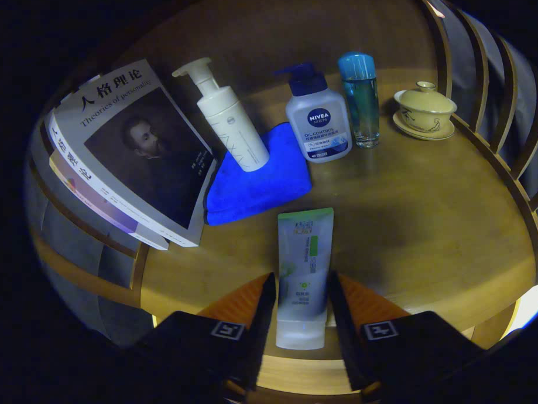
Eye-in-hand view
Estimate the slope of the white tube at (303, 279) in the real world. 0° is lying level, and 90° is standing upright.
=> 1°
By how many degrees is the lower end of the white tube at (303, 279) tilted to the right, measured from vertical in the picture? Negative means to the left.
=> -2
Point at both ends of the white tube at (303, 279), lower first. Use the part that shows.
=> (300, 349) and (306, 206)
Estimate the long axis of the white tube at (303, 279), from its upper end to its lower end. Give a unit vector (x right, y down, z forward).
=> x=-0.13, y=0.84, z=-0.52
